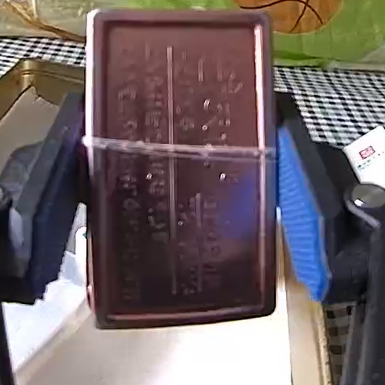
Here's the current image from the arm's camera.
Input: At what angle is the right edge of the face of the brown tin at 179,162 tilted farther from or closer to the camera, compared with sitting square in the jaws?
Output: farther from the camera by 6 deg
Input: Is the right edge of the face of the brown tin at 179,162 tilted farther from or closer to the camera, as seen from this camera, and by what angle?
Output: farther from the camera by 7 deg
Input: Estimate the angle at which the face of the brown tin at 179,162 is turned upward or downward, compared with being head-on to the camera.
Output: downward by 4 deg
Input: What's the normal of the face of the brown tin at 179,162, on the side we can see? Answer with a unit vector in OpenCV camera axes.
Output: [0.14, 0.12, -0.98]
